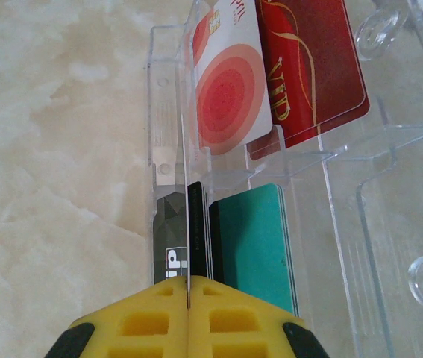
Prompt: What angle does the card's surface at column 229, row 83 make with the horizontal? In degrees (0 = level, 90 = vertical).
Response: 59 degrees

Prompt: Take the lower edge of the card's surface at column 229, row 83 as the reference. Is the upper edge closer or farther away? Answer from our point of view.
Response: farther away

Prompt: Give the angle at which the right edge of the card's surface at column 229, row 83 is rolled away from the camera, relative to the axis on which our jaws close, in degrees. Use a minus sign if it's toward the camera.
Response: -55

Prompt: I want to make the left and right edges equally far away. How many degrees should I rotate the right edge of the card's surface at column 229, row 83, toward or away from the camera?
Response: turn it away from the camera by 50 degrees

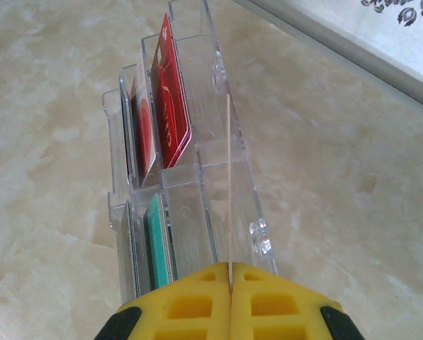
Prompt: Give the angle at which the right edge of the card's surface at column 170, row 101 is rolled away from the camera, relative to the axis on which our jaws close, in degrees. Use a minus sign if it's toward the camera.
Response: -58

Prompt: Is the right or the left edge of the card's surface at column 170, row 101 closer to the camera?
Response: right

